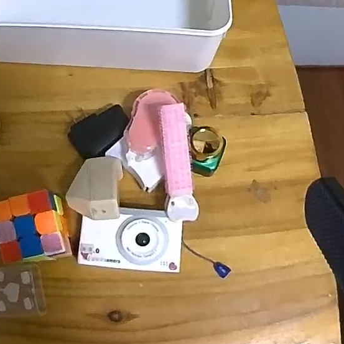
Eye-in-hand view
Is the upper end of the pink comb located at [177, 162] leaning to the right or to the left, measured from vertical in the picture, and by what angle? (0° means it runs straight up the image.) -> 6° to the left
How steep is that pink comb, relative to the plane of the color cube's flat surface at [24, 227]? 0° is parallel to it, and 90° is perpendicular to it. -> 23°
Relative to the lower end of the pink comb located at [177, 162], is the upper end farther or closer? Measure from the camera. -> closer
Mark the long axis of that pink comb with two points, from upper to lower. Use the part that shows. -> [171, 104] and [182, 221]
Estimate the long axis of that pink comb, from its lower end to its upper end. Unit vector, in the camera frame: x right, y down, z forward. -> [-0.10, -0.98, -0.18]
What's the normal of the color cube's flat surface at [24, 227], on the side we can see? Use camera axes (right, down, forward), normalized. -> [0.03, -0.23, -0.97]
